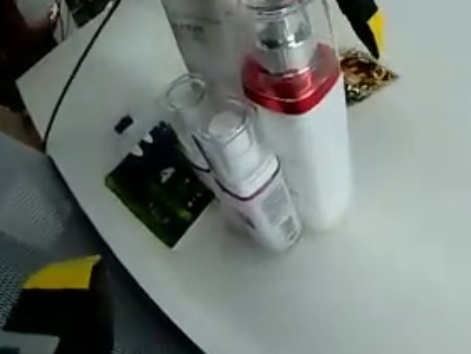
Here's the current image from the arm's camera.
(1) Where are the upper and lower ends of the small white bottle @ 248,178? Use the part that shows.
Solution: 213,105 and 285,249
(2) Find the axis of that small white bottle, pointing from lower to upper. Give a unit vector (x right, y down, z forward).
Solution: (-0.34, -0.64, -0.69)
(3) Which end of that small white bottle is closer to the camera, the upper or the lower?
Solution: upper
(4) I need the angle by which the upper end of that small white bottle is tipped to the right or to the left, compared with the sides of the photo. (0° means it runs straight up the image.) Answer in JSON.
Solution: {"direction": "left", "degrees": 26}
